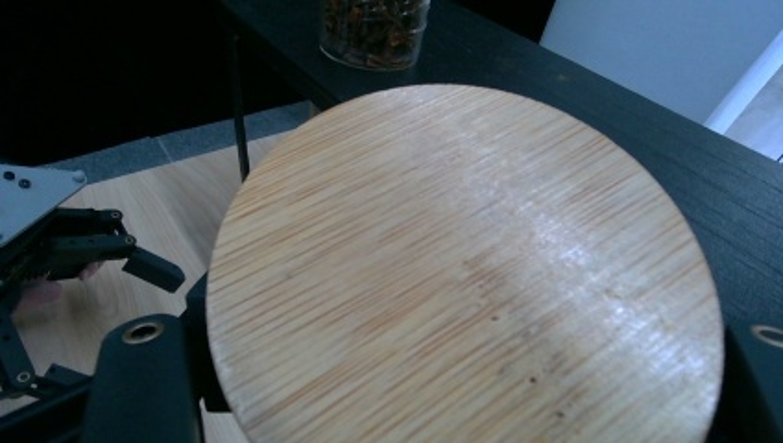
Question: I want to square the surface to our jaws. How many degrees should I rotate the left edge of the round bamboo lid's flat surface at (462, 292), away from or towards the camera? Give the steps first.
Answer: Normal (right, down, forward): x=0.02, y=-0.51, z=-0.86
Line between the fingertips: x=1.00, y=0.01, z=0.01
Result: turn it 1 degree away from the camera

